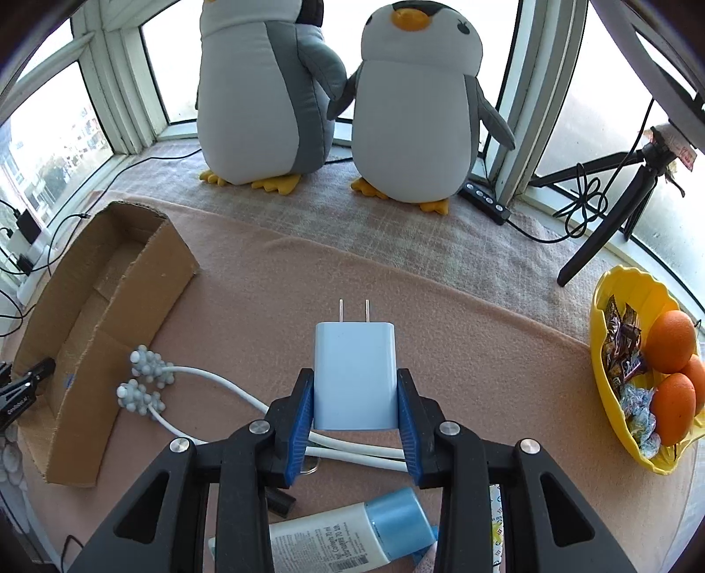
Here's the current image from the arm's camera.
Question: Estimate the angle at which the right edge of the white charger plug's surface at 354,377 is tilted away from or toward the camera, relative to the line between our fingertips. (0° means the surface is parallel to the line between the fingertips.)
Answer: 0 degrees

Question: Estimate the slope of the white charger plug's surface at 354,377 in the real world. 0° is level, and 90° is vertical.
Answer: 9 degrees

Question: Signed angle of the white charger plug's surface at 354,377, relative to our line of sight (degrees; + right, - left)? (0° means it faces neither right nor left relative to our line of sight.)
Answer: 1

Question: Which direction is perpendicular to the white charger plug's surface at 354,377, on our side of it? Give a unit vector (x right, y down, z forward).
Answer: (0.00, -0.42, -0.91)

